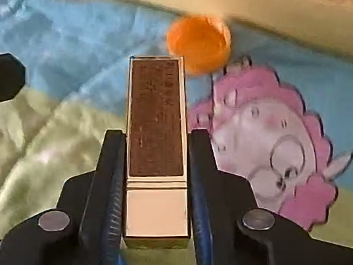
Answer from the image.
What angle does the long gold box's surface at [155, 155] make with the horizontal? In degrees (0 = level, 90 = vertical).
8°

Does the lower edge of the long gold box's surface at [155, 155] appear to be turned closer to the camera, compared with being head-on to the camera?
yes

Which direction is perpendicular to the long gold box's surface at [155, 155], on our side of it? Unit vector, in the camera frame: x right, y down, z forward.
(0.03, -0.45, -0.89)

